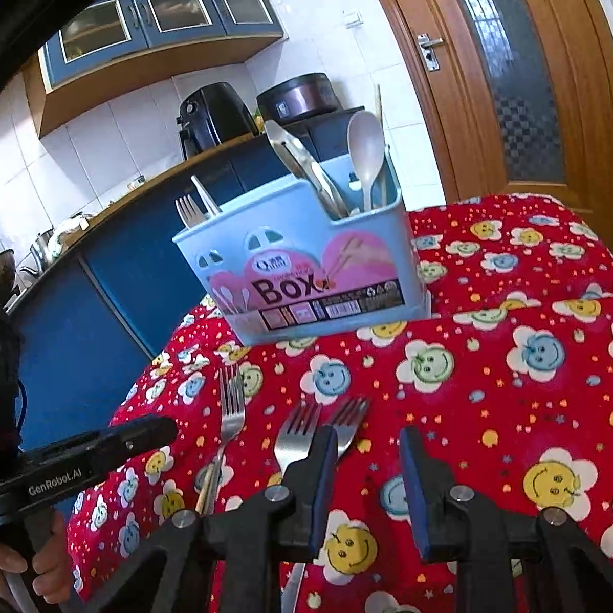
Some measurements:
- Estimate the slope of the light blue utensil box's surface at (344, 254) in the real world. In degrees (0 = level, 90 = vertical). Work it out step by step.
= Normal (right, down, forward): (-0.24, 0.59, -0.77)
Up: (-0.46, -0.78, -0.43)
Result: 89°.
